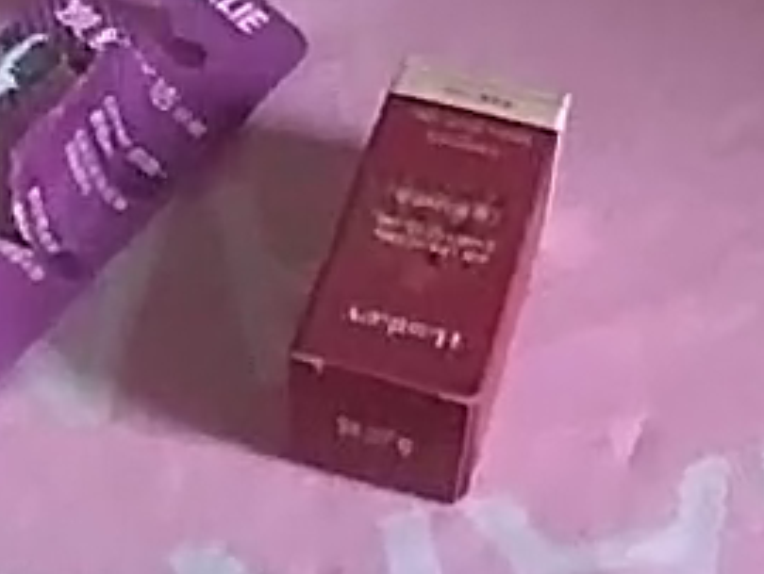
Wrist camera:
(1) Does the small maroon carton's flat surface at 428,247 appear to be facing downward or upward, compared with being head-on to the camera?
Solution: Upward.
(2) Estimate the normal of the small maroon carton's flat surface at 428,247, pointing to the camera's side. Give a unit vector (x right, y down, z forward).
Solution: (0.04, -0.63, -0.77)
